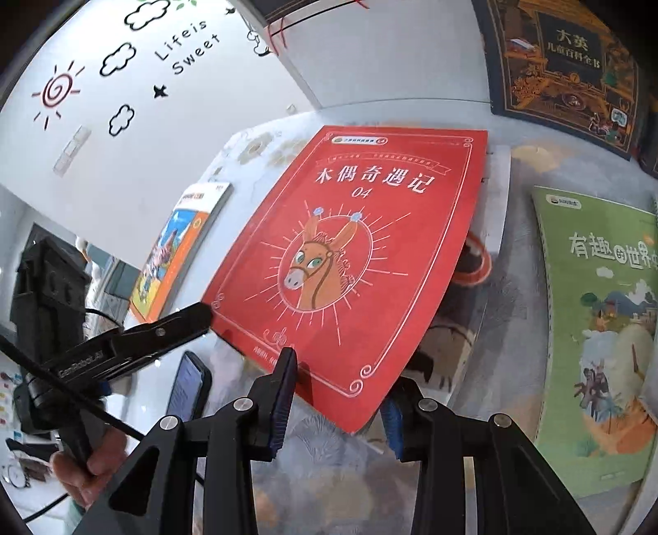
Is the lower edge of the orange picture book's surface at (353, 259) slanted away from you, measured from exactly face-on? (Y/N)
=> N
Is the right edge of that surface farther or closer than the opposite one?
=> Closer
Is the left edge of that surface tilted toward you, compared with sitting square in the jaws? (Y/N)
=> N
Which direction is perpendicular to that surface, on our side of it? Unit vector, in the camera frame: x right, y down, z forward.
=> (-0.40, -0.48, -0.78)
